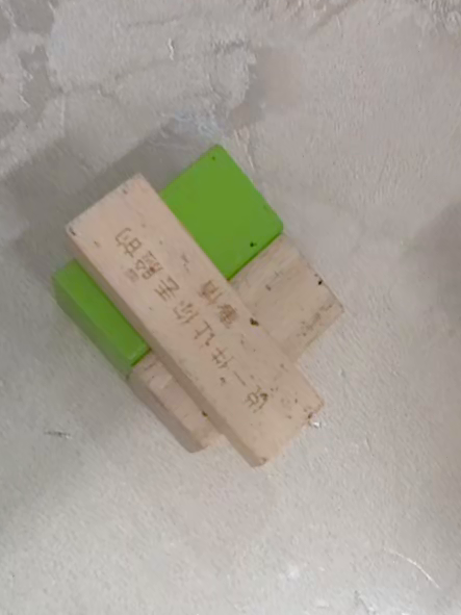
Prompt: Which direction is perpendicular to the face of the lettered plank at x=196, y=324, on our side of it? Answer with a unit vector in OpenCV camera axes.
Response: x=0.18, y=-0.22, z=-0.96

